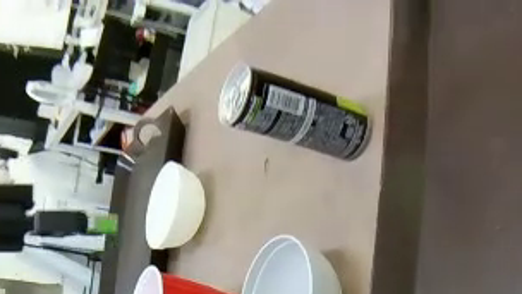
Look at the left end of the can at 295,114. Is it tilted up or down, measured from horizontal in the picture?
Up.

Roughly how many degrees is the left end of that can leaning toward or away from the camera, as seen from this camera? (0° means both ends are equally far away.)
Toward by 28 deg.

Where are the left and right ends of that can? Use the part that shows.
221,92 and 367,139

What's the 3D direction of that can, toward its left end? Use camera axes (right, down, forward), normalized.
(-0.87, -0.25, -0.42)

